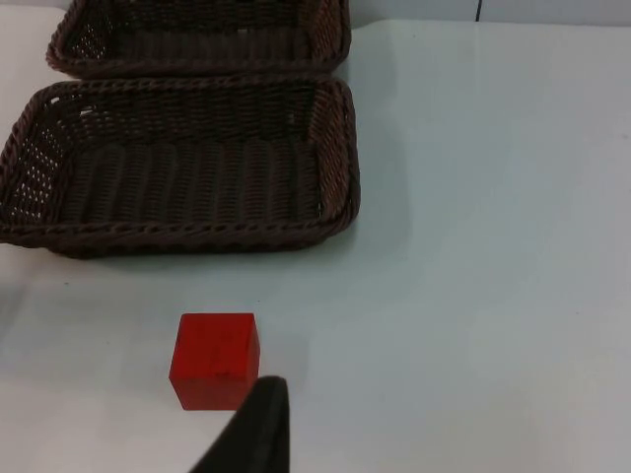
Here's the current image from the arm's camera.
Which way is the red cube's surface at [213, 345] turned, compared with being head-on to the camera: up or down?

Up.

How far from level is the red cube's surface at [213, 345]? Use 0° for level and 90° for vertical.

1°.

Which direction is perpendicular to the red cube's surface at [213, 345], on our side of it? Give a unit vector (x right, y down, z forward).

(-0.04, -0.65, -0.76)

